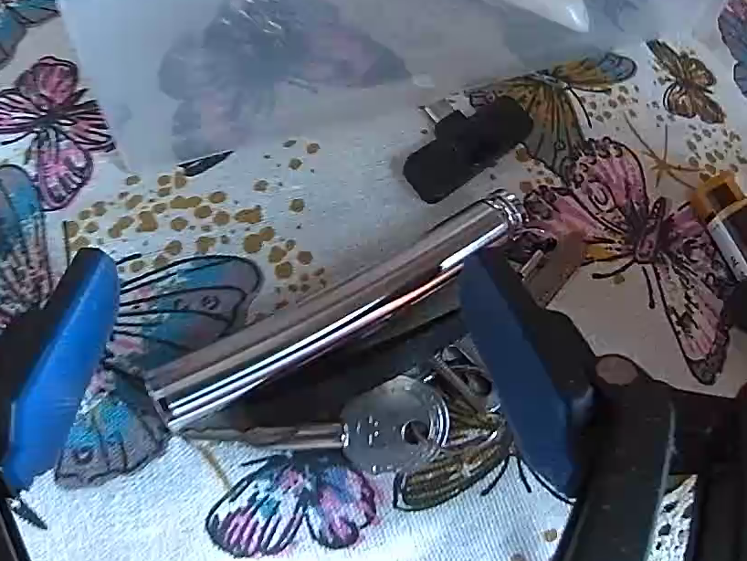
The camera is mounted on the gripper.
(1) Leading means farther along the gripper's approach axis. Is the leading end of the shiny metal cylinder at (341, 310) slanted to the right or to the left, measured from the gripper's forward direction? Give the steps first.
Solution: Ends: right (520, 200); left (154, 403)
Axis, left to right (right, down, forward): x=0.82, y=-0.47, z=0.32
Fingers: x=-0.15, y=-0.54, z=0.83
Result: To the right
